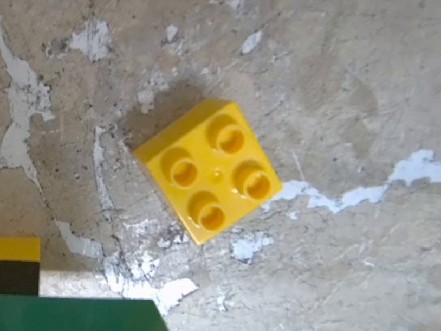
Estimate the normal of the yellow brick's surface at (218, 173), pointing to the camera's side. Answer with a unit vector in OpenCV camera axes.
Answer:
(0.42, 0.18, -0.89)
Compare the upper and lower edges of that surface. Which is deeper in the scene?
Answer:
Lower.
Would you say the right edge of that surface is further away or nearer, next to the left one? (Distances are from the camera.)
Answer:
Further away.
